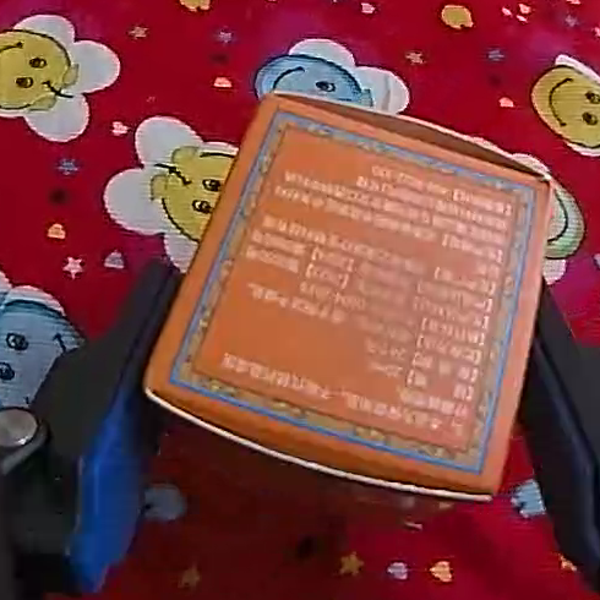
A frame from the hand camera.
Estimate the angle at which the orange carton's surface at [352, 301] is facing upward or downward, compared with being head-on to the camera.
19° up
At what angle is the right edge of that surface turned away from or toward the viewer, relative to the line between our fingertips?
6° away
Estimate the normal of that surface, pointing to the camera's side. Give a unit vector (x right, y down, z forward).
x=0.06, y=-0.32, z=-0.95
